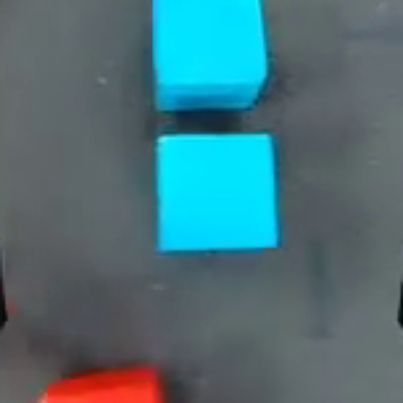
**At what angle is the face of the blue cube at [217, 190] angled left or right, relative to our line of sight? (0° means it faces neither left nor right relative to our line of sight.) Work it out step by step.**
Normal (right, down, forward): [0.06, -0.06, -1.00]
Result: 5 deg right

